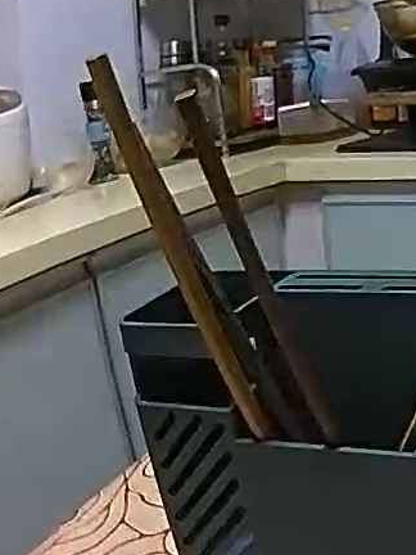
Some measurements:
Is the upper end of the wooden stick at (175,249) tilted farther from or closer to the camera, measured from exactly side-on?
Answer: closer
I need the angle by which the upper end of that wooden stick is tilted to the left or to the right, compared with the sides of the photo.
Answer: left by 24°
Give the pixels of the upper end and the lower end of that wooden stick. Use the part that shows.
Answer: (97,55) and (267,438)
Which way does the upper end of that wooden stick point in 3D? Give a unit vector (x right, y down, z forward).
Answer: x=-0.38, y=-0.81, z=-0.45
